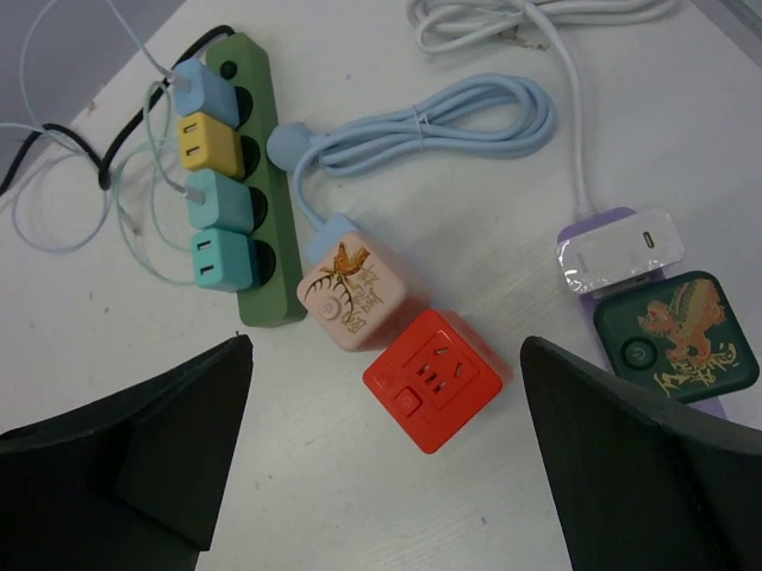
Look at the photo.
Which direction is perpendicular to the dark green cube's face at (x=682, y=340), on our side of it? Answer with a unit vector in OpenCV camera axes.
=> x=-0.41, y=-0.07, z=-0.91
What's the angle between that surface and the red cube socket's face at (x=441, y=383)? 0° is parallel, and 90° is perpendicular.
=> 3 degrees
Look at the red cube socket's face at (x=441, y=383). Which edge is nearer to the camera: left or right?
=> Right
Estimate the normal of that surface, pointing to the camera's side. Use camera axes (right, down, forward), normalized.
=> x=-0.36, y=-0.09, z=-0.93
